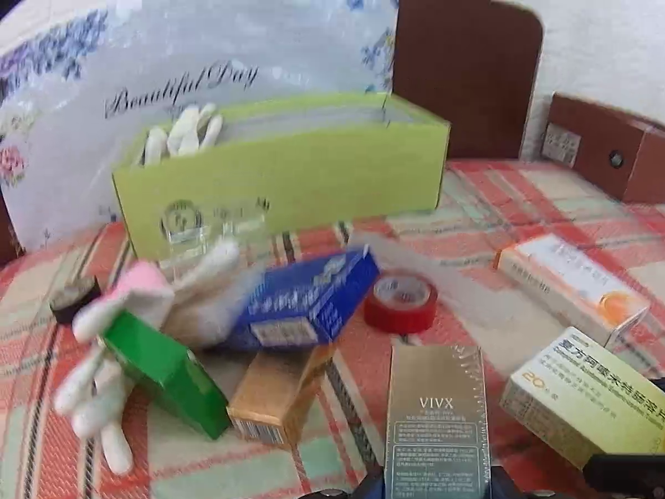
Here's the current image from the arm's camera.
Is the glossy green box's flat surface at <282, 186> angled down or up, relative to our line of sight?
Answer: Down.
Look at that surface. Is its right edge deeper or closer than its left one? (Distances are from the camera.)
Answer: Deeper.
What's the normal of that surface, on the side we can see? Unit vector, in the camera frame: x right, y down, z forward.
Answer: [0.26, 0.52, -0.81]
